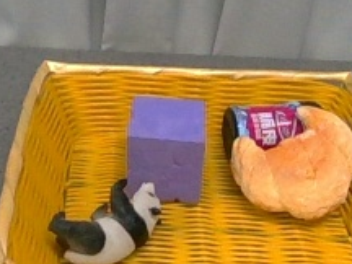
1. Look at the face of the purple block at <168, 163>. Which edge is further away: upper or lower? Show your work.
Normal (right, down, forward): (0.02, 0.56, -0.83)
Result: Lower
